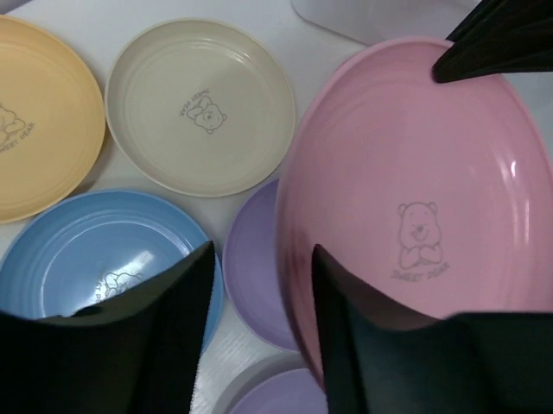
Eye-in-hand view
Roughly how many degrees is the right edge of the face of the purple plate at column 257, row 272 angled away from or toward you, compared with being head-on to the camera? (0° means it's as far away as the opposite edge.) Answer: Away by 12 degrees.
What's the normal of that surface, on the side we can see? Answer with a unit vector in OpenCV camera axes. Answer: [0.27, -0.11, -0.96]
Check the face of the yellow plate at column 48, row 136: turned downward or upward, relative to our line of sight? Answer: Up.
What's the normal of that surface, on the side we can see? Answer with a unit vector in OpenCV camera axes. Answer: [0.24, -0.12, -0.96]
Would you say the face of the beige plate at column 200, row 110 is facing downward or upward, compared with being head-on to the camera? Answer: Up.
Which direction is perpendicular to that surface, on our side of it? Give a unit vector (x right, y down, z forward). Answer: [0.27, -0.12, -0.96]
